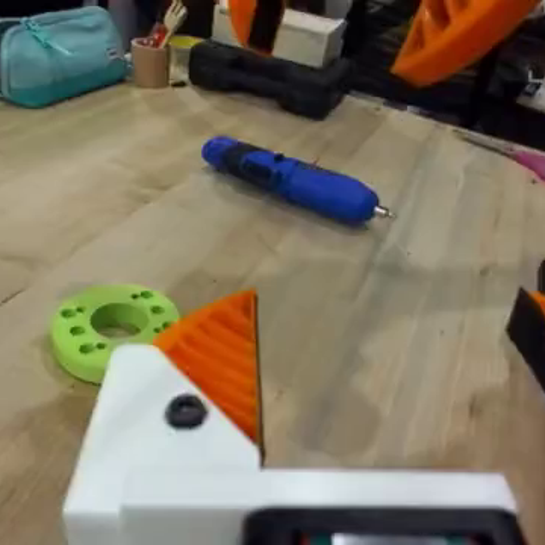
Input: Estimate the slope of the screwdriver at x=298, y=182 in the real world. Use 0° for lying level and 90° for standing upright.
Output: 2°
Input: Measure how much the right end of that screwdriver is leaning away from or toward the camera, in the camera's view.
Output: 22° toward
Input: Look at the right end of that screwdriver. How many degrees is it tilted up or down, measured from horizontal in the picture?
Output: 20° down
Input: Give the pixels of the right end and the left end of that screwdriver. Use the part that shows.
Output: x=393, y=217 and x=203, y=147
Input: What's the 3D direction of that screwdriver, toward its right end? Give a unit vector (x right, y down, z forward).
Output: [0.86, 0.38, -0.35]
